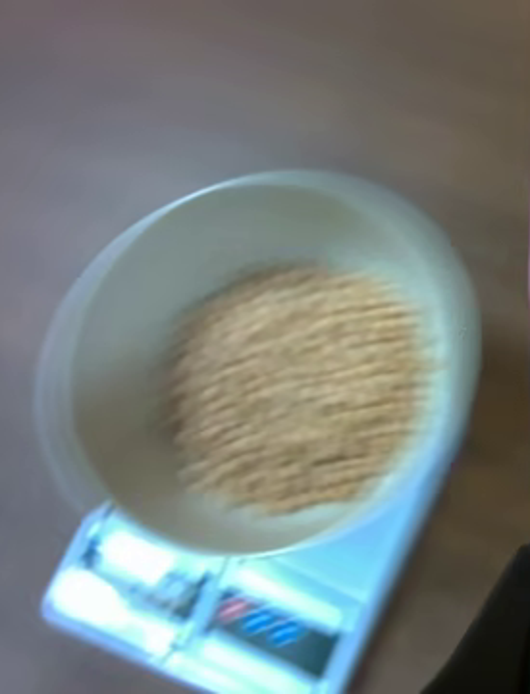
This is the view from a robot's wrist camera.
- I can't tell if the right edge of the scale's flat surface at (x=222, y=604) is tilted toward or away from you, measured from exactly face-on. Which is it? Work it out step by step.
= Normal (right, down, forward): x=-0.43, y=-0.20, z=-0.88
Result: toward me
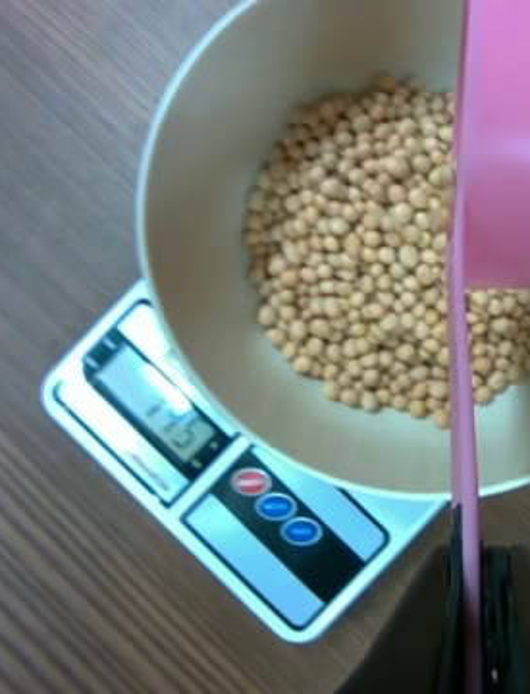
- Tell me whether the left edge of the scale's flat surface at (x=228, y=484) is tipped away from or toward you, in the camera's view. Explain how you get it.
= Normal (right, down, forward): x=-0.31, y=-0.01, z=-0.95
Result: away from me
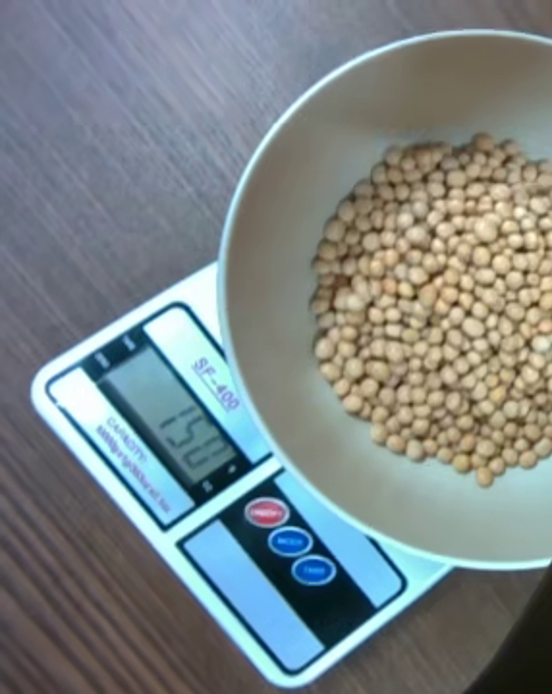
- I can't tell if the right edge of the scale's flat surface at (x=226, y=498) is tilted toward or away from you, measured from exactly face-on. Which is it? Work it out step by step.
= Normal (right, down, forward): x=-0.27, y=-0.03, z=-0.96
Result: toward me
